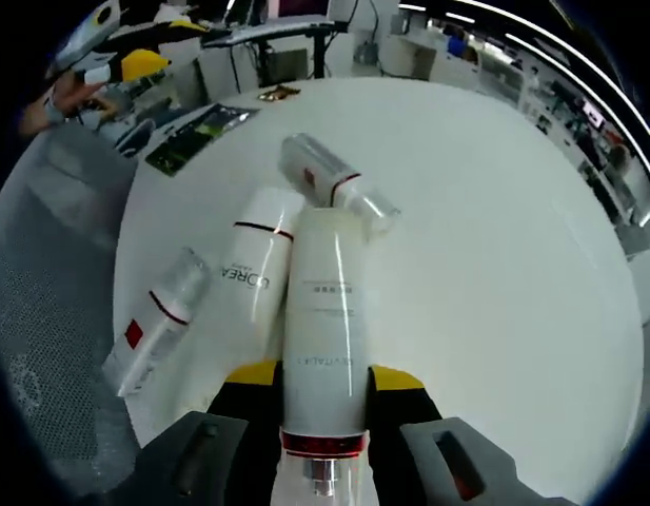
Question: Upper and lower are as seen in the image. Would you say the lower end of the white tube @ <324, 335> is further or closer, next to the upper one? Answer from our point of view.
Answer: Closer.

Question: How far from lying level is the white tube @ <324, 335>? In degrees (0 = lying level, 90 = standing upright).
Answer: 1°.

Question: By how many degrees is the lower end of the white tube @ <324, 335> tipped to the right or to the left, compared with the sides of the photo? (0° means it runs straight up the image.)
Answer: 2° to the left.

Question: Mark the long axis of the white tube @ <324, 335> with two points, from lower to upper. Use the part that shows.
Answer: <320, 459> and <328, 209>

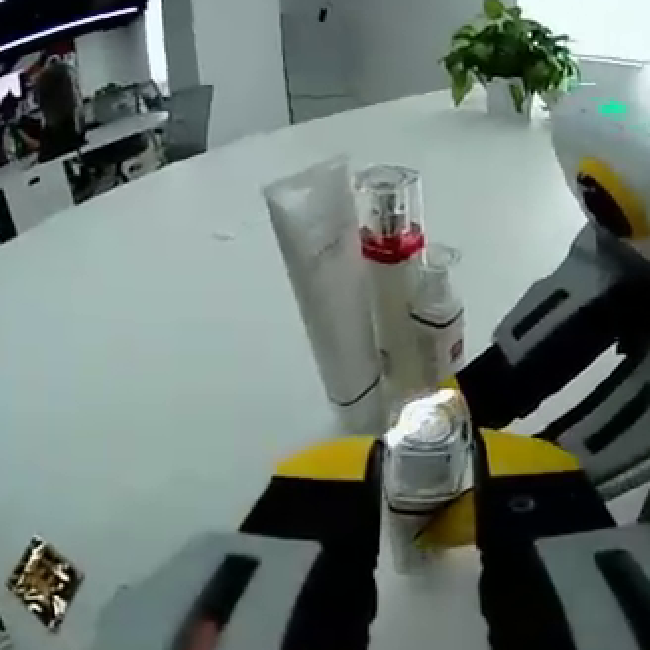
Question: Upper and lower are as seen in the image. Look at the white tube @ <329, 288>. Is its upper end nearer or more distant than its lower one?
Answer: Nearer.

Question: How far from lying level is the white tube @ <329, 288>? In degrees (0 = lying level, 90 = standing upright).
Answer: 87°.

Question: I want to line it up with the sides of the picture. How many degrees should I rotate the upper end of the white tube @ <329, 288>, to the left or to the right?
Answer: Turn it 12° to the right.

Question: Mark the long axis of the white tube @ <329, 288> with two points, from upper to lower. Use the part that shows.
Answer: <306, 163> and <359, 411>

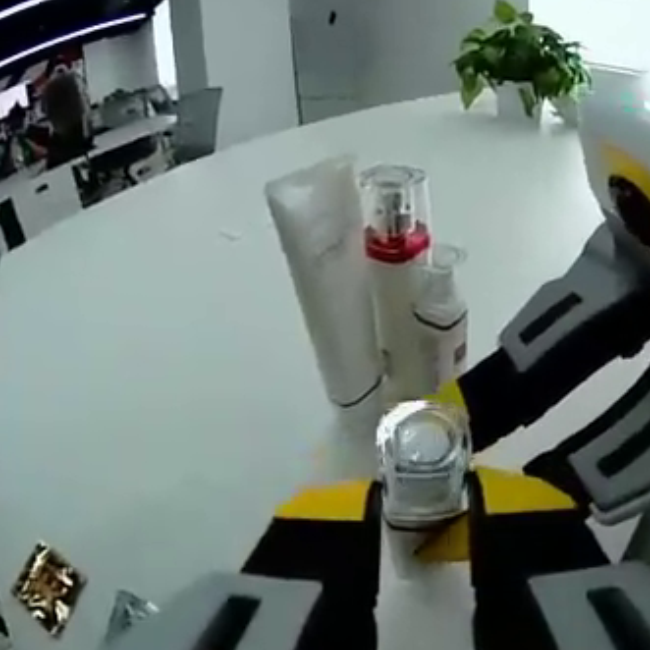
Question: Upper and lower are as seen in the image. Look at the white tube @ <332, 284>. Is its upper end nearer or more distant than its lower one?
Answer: Nearer.

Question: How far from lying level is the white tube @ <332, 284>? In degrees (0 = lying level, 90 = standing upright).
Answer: 87°.

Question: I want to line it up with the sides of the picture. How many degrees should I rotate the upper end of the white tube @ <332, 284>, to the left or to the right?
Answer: Turn it 13° to the right.

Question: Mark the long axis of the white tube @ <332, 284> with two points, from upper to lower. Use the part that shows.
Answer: <307, 164> and <362, 404>

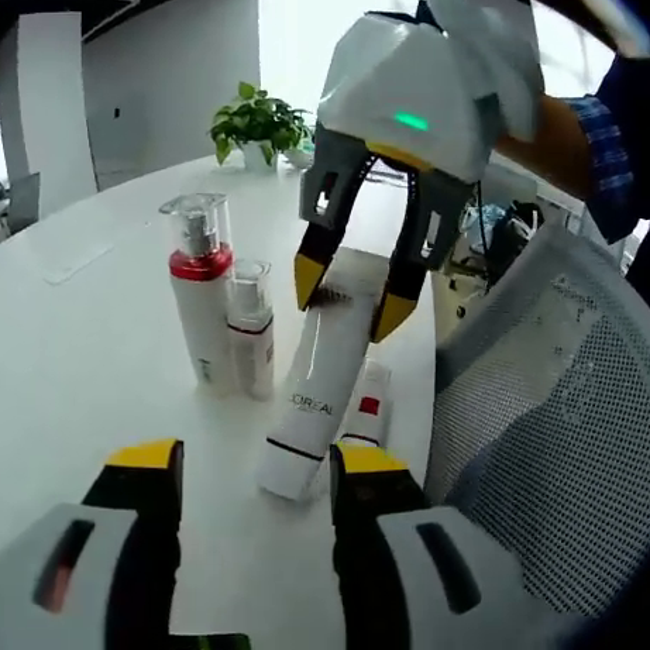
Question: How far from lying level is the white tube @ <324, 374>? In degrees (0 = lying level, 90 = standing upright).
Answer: 35°.

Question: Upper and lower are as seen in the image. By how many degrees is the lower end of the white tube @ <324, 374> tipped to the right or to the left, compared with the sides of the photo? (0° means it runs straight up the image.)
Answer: 18° to the left.

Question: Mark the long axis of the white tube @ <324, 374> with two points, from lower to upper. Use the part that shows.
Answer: <279, 494> and <358, 250>

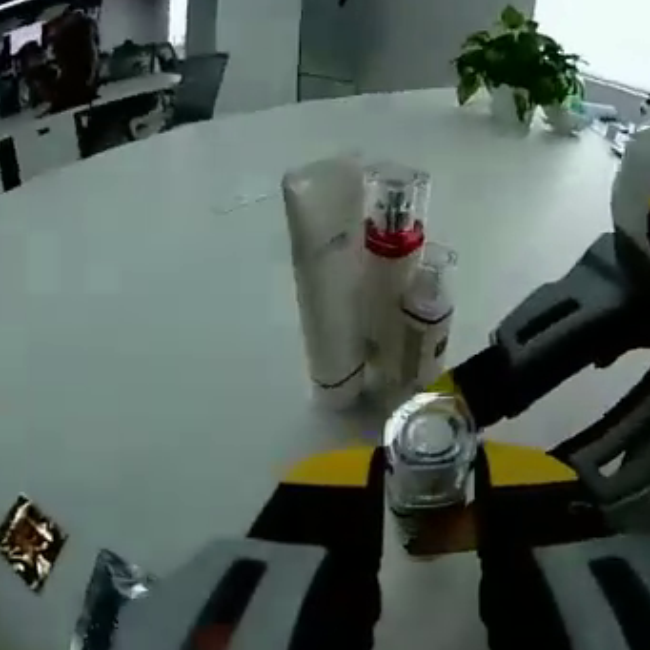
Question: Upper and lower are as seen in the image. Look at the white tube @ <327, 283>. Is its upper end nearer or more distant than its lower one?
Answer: Nearer.

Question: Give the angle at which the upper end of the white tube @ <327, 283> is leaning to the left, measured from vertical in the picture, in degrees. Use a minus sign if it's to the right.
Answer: 4

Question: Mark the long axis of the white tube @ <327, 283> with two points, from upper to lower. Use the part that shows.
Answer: <321, 158> and <340, 407>

